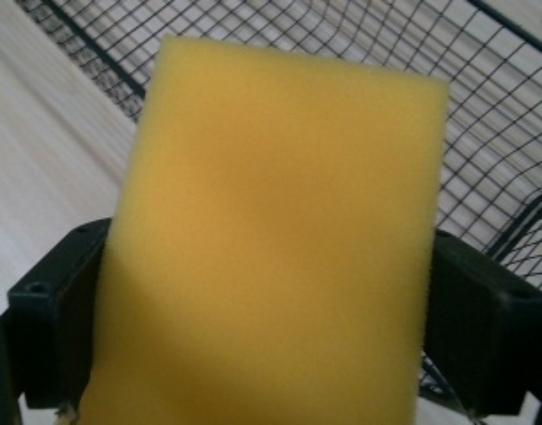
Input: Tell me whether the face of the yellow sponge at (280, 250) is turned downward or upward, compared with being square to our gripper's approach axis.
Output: Upward
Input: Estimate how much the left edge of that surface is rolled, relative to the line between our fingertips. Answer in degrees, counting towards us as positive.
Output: -3
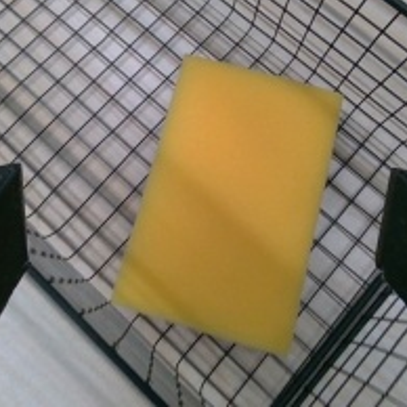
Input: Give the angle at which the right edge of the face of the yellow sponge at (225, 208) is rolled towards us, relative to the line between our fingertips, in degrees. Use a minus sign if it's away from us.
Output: 2
